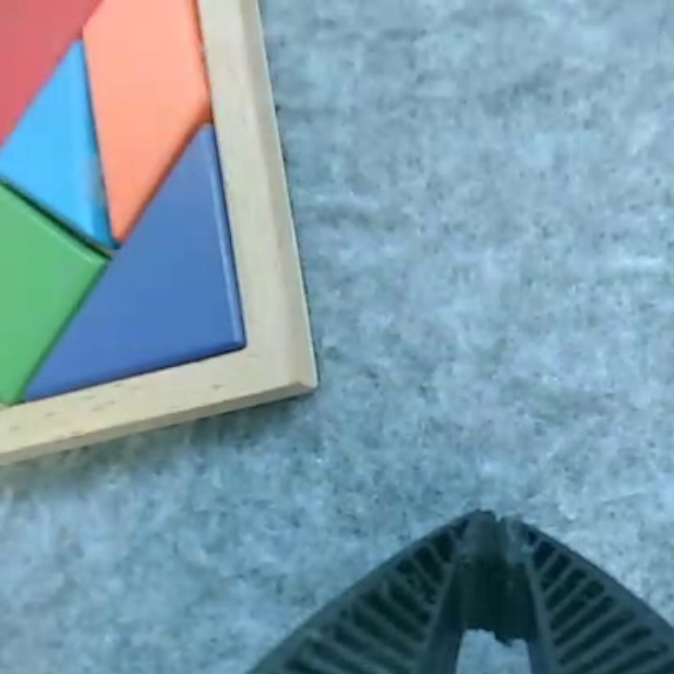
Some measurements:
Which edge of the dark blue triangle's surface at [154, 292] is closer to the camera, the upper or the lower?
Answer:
Lower.
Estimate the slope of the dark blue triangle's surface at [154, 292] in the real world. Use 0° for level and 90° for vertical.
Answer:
0 deg.
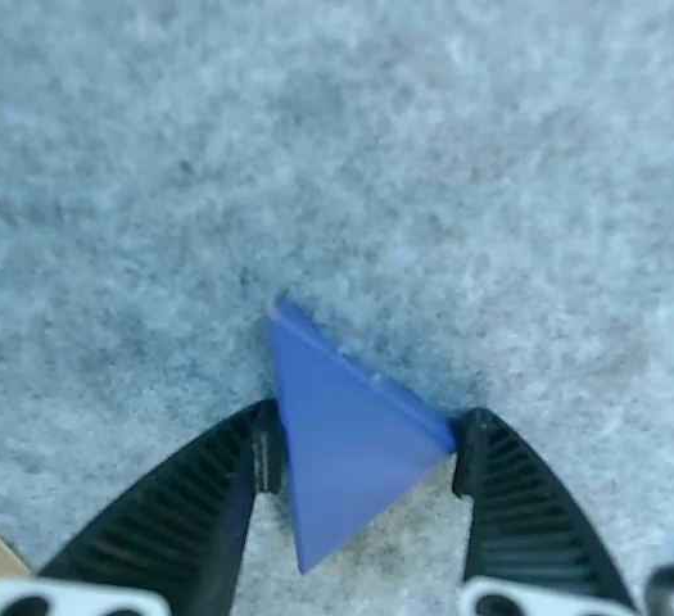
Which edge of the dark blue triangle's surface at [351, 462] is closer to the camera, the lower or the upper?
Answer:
Upper.
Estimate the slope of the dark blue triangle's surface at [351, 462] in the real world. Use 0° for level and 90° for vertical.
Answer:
4 deg.
